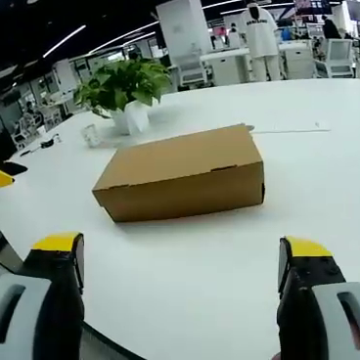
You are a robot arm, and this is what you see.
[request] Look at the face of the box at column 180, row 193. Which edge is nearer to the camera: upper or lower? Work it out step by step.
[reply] Normal (right, down, forward): x=-0.07, y=0.63, z=-0.78
Result: upper
